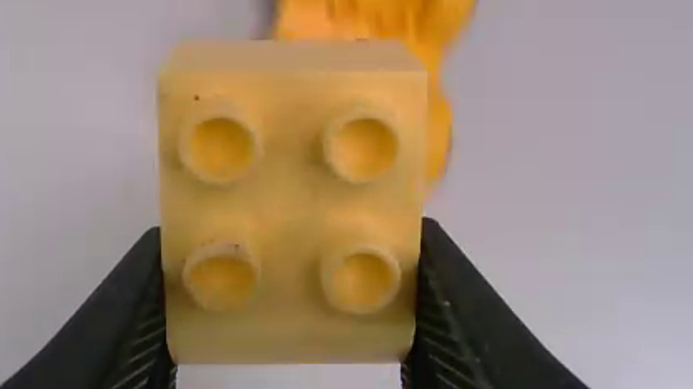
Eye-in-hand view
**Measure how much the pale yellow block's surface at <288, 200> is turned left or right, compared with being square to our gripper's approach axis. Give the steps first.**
Normal (right, down, forward): (0.10, 0.36, -0.93)
Fingers: (-0.07, -0.65, 0.75)
Result: 1° right

